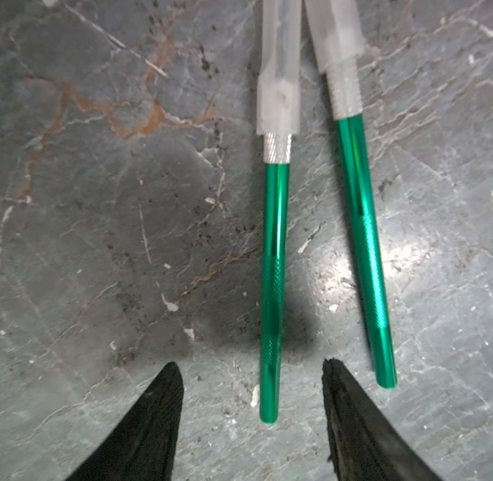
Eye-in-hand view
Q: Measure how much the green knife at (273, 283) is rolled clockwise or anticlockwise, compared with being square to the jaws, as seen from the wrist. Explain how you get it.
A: Ends: upper (277, 164); lower (268, 423)
Axis, lower to upper (right, down, forward): [0.00, -0.94, -0.35]
Fingers: [0.02, -0.48, 0.88]
Result: Clockwise by 1 degree
